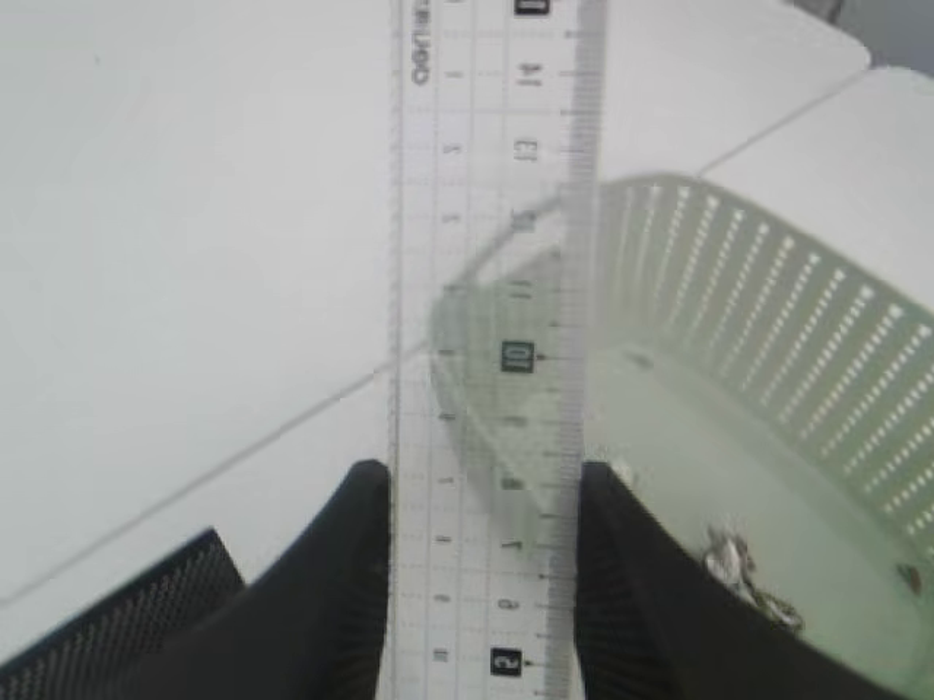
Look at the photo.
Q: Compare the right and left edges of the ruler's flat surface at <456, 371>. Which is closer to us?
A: Right.
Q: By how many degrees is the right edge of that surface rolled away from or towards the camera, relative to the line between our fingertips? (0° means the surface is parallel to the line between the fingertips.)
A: 7° towards.
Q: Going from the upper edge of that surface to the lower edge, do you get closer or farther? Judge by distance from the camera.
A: Farther.
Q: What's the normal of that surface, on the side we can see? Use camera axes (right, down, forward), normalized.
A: (-0.12, 0.19, -0.97)
